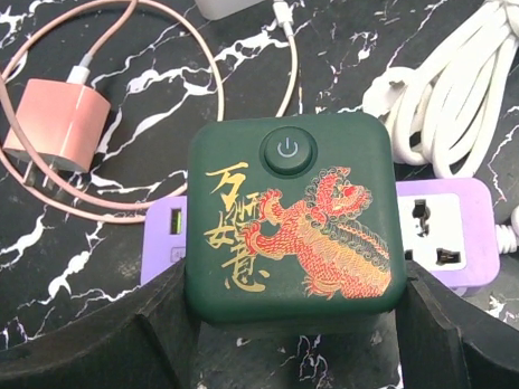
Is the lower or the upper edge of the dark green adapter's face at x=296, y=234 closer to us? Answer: The lower edge
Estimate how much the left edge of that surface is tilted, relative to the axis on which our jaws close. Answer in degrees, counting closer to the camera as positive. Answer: -1
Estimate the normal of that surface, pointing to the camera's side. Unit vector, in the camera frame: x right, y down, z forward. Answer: (-0.14, -0.35, -0.93)
